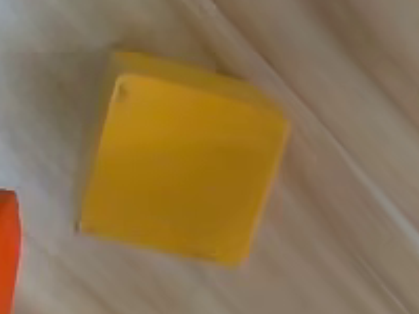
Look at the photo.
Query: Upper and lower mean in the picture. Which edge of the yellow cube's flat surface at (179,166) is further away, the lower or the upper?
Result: The lower edge
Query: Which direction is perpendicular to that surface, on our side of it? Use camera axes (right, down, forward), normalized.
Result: x=0.15, y=0.27, z=-0.95
